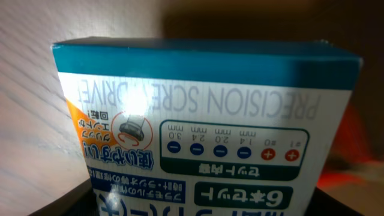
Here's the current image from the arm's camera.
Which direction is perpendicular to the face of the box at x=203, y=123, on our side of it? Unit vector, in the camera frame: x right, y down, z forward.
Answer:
(-0.10, 0.35, -0.93)
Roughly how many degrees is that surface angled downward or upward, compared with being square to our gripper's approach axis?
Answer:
4 degrees upward
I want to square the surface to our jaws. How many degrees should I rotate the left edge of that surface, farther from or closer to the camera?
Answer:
Turn it 6 degrees closer to the camera
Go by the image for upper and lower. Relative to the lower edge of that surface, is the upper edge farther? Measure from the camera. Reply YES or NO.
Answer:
NO
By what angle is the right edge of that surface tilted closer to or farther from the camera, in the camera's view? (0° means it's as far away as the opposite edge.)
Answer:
3 degrees closer to the camera
